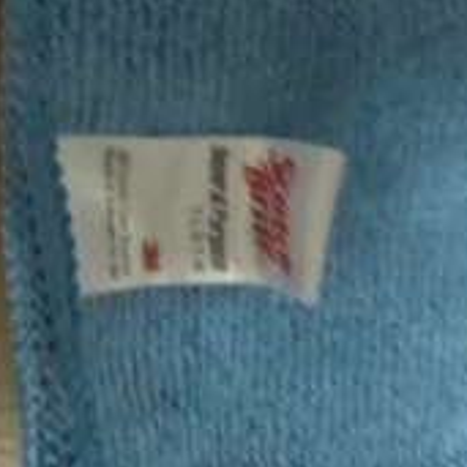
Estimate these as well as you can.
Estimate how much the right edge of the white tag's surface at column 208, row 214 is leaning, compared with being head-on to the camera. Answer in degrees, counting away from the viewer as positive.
4

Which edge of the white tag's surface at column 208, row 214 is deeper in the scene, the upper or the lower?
lower

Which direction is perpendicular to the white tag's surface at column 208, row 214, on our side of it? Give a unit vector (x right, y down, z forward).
(0.10, 0.25, -0.96)

